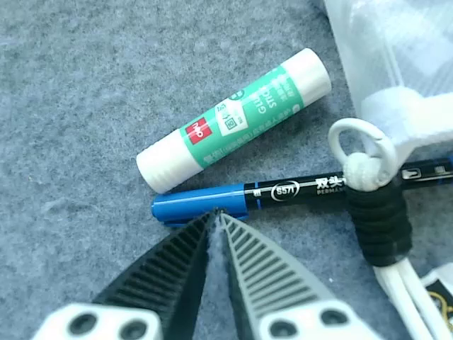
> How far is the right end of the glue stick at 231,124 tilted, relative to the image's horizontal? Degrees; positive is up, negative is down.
33
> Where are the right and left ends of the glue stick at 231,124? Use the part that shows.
323,64 and 145,180
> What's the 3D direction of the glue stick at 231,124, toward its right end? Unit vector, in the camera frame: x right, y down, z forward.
(0.84, -0.53, -0.12)
